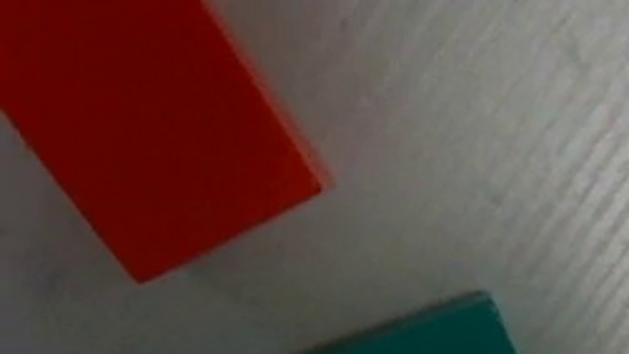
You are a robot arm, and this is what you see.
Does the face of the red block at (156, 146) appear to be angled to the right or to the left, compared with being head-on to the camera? Left
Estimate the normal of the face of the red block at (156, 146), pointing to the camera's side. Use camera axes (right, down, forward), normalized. (-0.09, 0.03, -1.00)
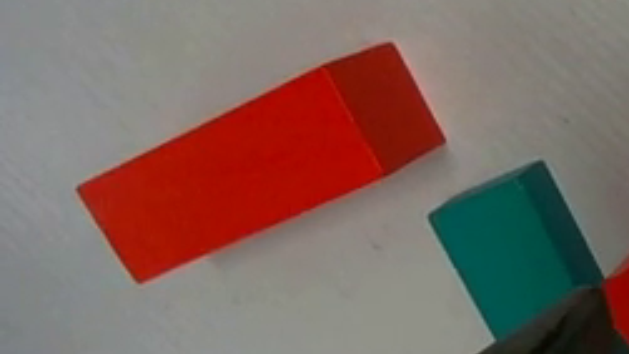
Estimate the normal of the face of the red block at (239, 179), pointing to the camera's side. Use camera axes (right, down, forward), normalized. (-0.59, 0.31, -0.74)
